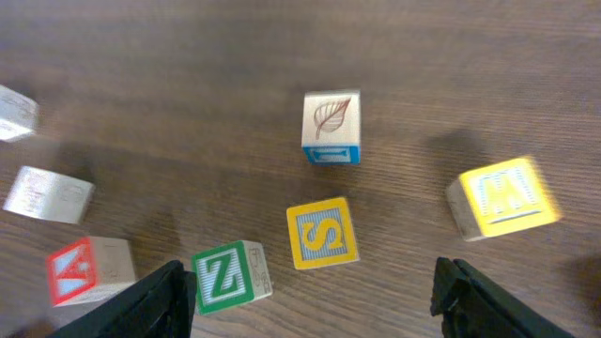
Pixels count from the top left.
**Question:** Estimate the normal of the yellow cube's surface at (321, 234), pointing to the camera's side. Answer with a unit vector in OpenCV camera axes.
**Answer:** [-0.23, -0.29, -0.93]

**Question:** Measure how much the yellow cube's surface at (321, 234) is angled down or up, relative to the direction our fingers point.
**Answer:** Up by 42°

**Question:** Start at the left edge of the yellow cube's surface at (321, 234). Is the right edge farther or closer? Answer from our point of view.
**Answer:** Closer

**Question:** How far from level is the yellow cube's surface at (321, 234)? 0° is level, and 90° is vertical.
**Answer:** 2°

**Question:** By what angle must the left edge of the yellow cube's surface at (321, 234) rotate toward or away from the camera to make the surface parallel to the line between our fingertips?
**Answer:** Turn it toward the camera by 14°

